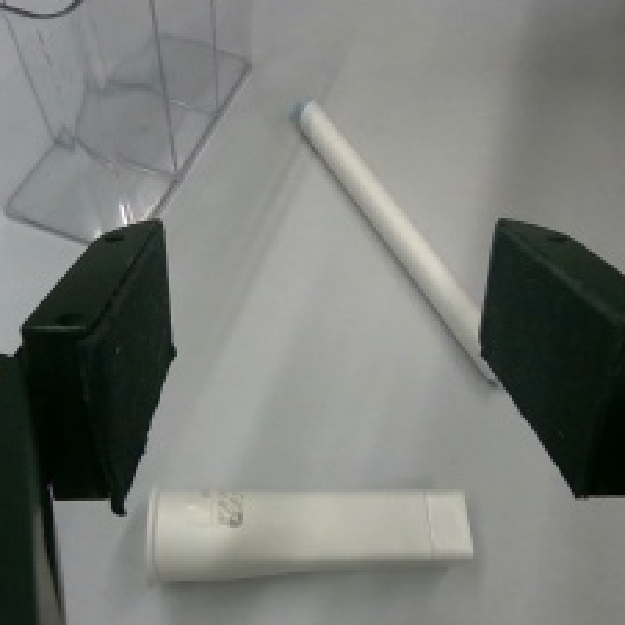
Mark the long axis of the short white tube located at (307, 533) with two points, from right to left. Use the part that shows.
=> (469, 528) and (146, 537)
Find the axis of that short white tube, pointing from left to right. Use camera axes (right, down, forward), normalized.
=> (0.99, 0.00, 0.13)
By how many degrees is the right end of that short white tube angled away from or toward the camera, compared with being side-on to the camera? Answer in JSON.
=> {"direction": "away", "degrees": 7}
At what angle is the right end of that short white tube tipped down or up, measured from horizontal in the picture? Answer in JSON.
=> {"direction": "up", "degrees": 2}
